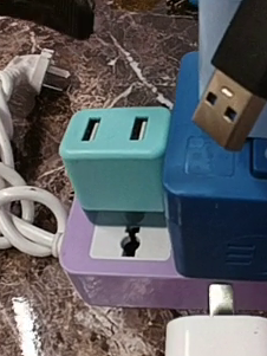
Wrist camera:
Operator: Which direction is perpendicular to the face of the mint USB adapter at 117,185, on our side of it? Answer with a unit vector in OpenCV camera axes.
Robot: (-0.17, 0.75, -0.64)
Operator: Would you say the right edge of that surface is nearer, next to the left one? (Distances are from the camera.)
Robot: yes
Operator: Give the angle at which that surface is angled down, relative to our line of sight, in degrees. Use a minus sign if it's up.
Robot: 51
